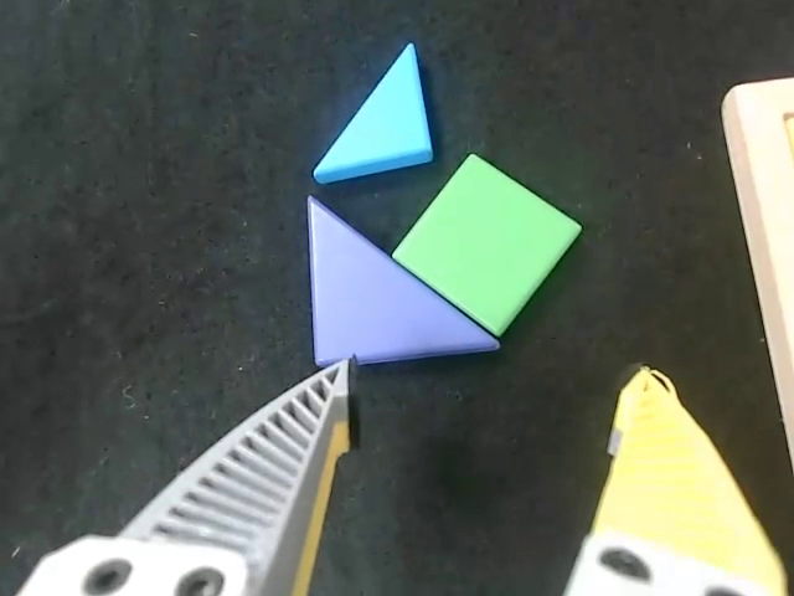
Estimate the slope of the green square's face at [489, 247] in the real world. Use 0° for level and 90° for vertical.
1°
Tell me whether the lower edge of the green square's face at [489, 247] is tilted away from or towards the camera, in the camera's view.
towards
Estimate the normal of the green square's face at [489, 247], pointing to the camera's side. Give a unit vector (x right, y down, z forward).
[-0.15, -0.20, -0.97]
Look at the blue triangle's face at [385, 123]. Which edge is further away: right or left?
left
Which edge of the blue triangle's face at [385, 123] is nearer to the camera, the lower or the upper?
lower
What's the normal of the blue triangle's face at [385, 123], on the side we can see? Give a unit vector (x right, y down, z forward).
[-0.17, -0.21, -0.96]
